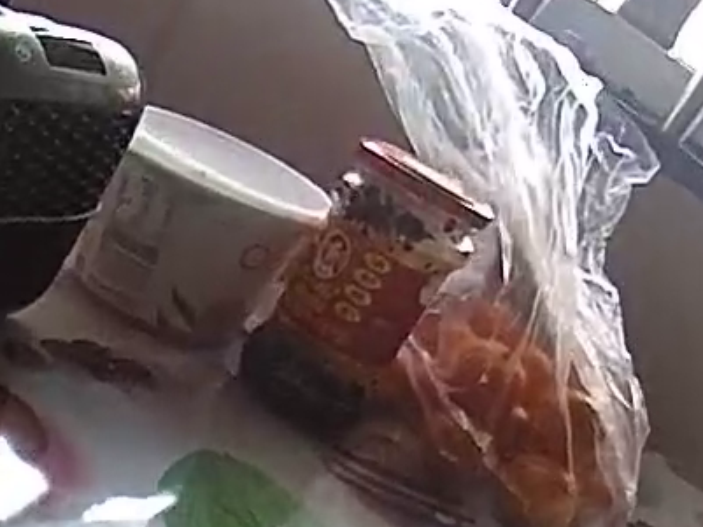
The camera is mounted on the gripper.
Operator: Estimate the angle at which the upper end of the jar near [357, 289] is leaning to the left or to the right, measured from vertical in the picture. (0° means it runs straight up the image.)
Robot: To the right by 33 degrees.
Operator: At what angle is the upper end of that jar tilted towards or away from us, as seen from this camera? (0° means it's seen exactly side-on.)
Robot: Towards us by 14 degrees.
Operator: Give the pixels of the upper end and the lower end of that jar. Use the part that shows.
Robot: [435, 170] and [278, 411]
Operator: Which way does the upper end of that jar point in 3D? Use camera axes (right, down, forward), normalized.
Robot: (0.52, -0.83, -0.22)
